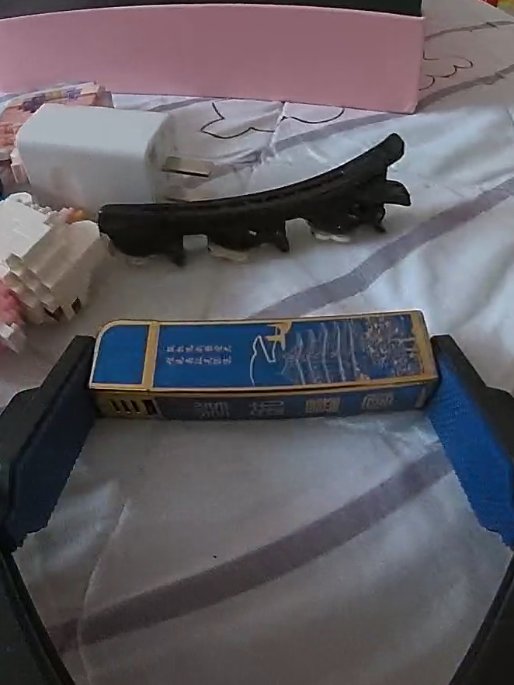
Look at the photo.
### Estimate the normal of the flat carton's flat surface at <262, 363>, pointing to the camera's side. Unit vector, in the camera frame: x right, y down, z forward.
(-0.03, -0.57, -0.82)

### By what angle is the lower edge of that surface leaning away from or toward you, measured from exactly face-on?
Toward by 32 deg

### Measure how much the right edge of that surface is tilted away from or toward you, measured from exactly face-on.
Toward by 1 deg

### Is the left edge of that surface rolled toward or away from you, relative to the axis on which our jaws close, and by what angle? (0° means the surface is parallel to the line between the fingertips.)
Away by 2 deg

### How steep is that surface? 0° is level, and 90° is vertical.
2 deg

